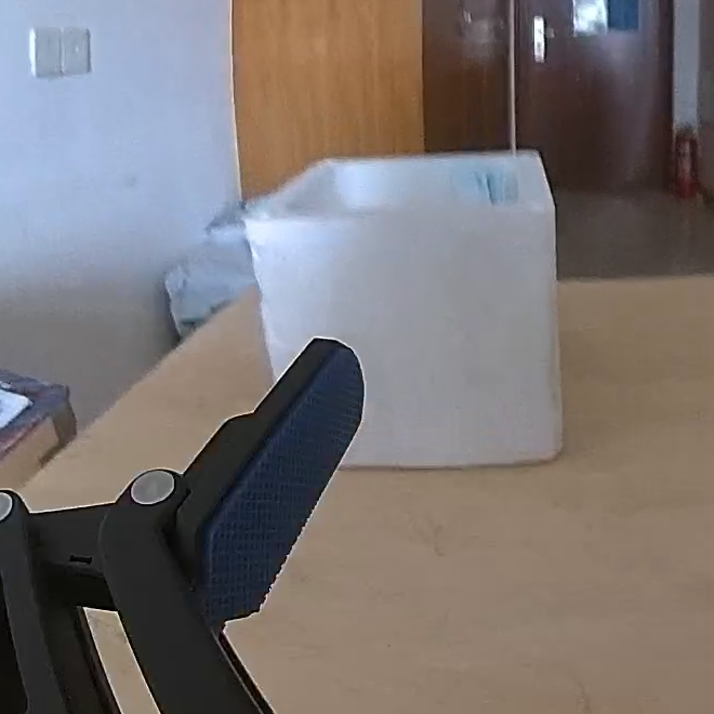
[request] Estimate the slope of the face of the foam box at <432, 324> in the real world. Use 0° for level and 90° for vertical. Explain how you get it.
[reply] Normal (right, down, forward): (-0.20, 0.45, -0.87)
Up: (-0.13, -0.89, -0.43)
Result: 90°
